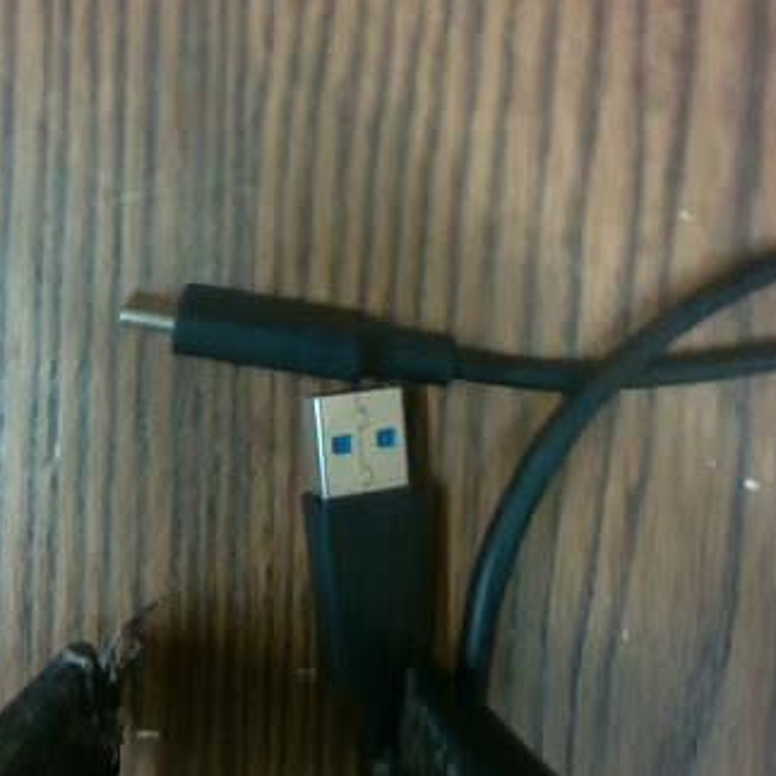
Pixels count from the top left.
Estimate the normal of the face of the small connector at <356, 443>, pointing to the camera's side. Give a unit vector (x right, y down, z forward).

(0.24, 0.03, -0.97)

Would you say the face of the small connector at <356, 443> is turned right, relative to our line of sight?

yes

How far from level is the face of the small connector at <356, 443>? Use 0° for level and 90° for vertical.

5 degrees

